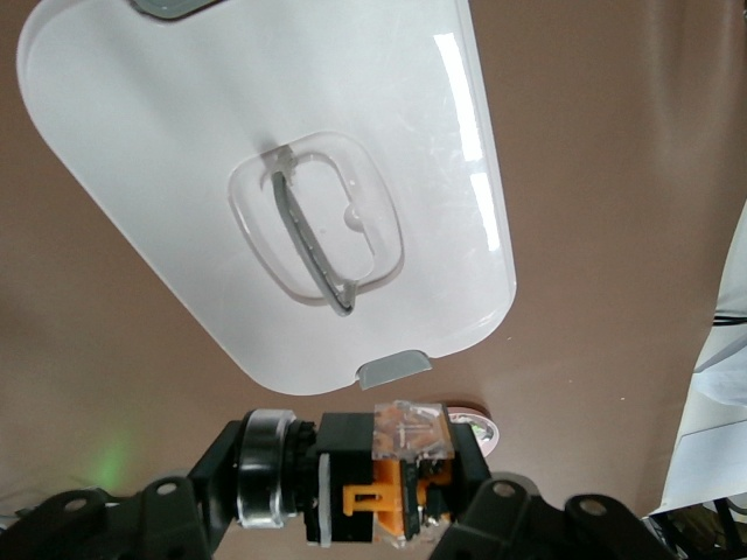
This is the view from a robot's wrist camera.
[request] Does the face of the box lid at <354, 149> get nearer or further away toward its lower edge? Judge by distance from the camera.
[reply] further away
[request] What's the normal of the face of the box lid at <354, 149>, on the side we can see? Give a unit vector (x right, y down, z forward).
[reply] (0.12, 0.64, -0.76)
